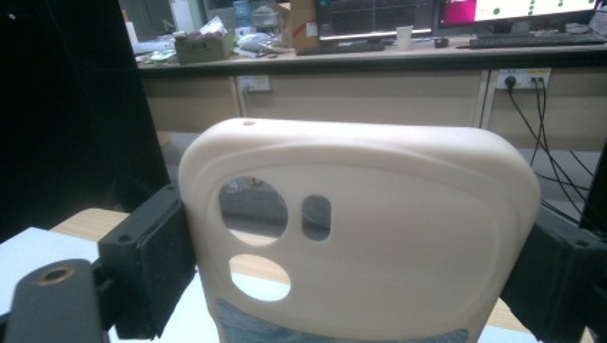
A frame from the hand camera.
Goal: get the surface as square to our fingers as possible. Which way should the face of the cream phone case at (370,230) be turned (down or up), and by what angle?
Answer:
Turn it up by 2°.
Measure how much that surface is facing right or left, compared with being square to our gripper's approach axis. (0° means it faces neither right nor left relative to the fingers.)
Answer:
Left by 10°.
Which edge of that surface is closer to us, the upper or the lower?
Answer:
Upper.
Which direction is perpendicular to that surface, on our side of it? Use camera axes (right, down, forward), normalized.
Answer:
[-0.16, 0.34, -0.93]
